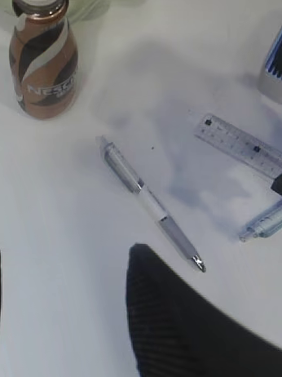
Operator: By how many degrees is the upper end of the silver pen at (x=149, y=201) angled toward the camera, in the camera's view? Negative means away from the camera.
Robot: -2
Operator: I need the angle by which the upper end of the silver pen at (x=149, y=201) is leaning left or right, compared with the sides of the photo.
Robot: 39° left
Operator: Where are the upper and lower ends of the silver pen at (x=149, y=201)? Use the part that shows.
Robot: (x=97, y=138) and (x=205, y=271)
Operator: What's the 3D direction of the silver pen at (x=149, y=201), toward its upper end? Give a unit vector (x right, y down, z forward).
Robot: [-0.62, -0.78, 0.08]
